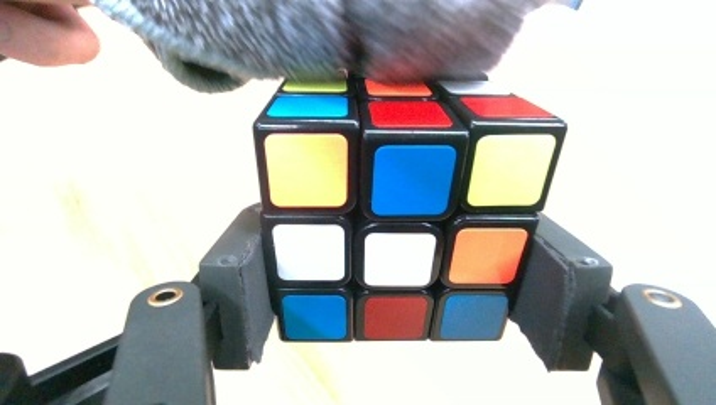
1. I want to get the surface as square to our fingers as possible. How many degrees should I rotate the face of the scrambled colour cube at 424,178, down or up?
Turn it 10° up
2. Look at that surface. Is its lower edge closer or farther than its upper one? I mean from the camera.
Farther
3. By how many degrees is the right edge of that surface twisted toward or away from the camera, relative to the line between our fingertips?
0°
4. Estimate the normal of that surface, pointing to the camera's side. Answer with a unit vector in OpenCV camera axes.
x=0.01, y=0.46, z=-0.89
